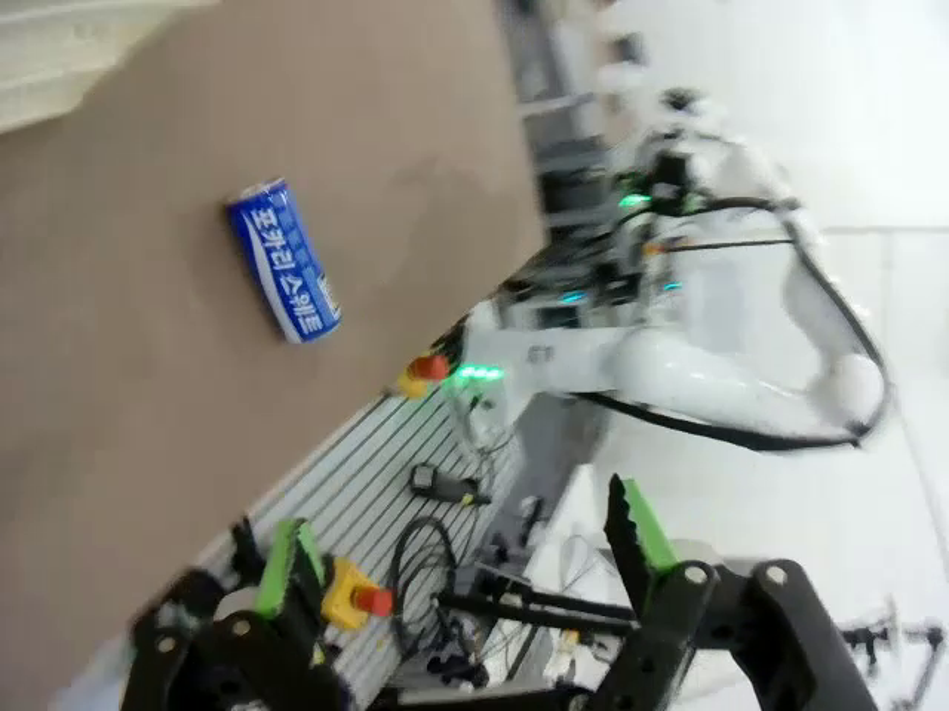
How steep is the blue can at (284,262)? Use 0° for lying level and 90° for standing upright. 1 deg
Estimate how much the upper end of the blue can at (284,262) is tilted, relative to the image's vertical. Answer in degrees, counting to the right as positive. -22
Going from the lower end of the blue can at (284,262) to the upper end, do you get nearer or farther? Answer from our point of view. Nearer
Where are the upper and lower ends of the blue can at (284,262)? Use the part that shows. (255,185) and (315,338)
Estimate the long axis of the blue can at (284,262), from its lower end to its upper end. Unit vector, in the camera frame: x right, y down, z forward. [-0.23, -0.83, -0.50]
